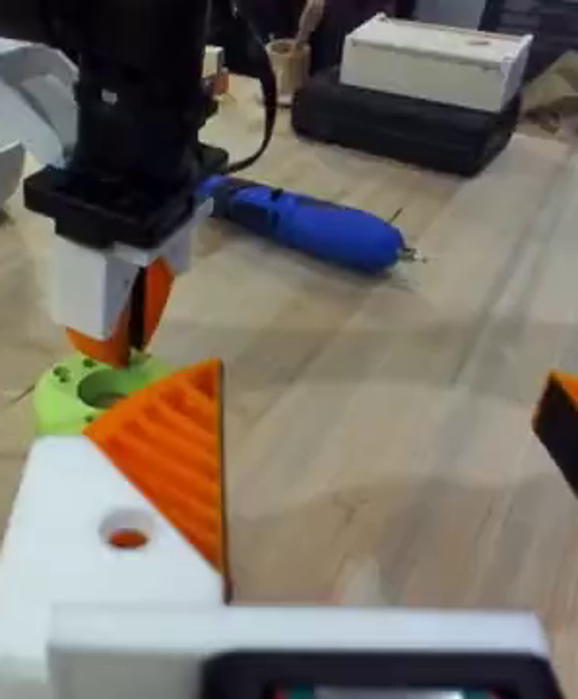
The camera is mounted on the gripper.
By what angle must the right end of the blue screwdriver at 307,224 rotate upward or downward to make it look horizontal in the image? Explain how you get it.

Ends: right 417,261; left 200,188
Result: Turn it 18° up.

